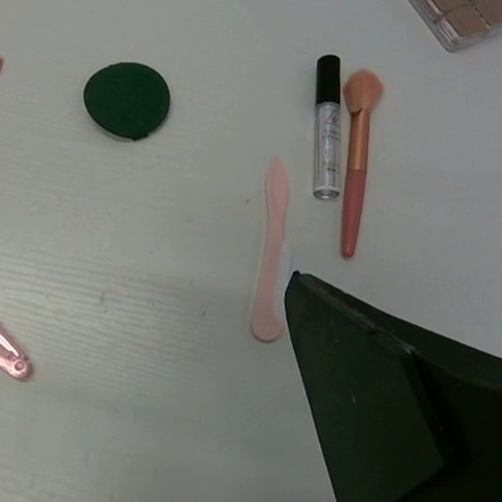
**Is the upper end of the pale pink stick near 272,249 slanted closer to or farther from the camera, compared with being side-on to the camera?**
farther from the camera

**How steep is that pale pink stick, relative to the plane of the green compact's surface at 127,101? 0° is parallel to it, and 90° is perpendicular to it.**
1 degree

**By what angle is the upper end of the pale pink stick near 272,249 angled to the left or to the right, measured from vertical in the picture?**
to the right by 6 degrees

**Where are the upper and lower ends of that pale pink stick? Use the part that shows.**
281,157 and 262,342

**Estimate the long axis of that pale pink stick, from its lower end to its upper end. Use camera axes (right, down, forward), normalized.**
[0.11, -0.95, 0.30]

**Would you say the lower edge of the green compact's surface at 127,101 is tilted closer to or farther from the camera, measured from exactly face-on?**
closer to the camera

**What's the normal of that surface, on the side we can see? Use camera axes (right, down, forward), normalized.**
[0.21, -0.25, -0.94]

